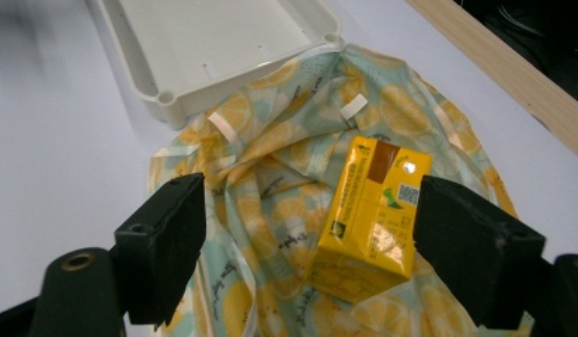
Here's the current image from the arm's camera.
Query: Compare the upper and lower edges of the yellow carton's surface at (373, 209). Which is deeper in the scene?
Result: Upper.
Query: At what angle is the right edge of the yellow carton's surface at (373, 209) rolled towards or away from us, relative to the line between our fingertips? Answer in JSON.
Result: {"direction": "none", "degrees": 0}
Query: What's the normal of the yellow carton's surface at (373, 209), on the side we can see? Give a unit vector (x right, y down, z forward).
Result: x=0.04, y=-0.49, z=-0.87
